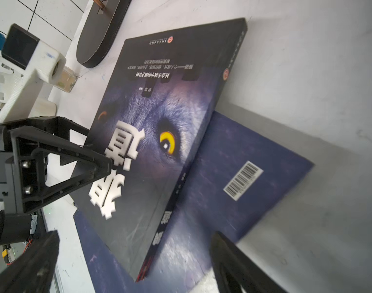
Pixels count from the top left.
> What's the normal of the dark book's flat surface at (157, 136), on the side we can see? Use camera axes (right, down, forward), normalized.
x=-0.38, y=-0.21, z=-0.90
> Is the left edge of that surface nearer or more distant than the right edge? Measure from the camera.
more distant
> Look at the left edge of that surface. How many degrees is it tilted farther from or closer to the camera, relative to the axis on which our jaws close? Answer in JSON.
{"direction": "farther", "degrees": 39}
